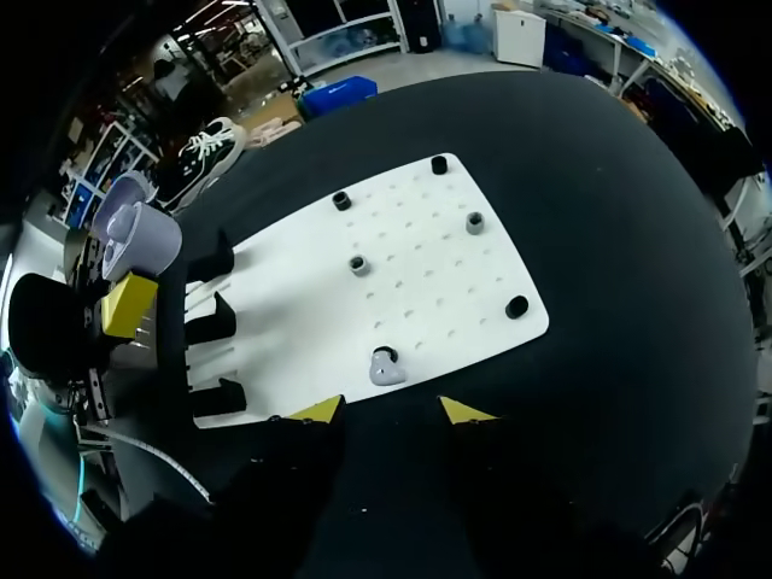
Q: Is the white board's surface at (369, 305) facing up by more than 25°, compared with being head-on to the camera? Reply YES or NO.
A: NO
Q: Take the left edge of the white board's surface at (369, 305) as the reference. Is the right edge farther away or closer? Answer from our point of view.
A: Closer.
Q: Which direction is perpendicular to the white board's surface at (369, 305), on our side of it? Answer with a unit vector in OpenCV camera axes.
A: [-0.24, -0.33, -0.91]
